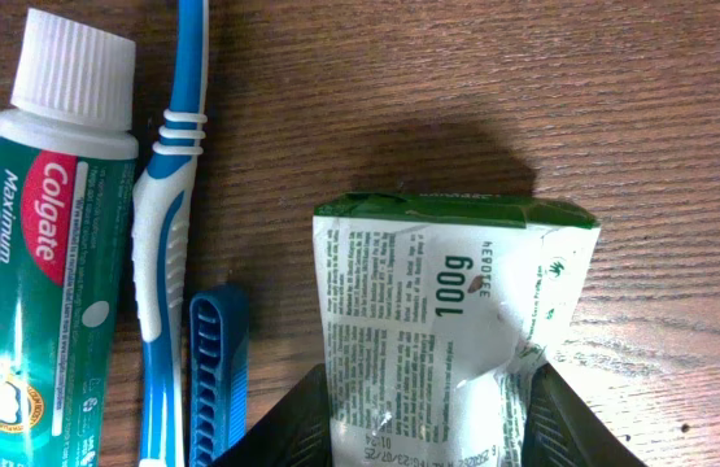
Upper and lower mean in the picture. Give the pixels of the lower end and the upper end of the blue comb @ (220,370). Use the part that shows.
(217,464) and (223,286)

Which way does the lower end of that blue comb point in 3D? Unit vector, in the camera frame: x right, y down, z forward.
(-0.11, 0.96, 0.25)

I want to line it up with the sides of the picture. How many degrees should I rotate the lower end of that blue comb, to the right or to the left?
Turn it 2° right.

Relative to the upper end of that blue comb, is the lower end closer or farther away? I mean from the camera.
Farther away.

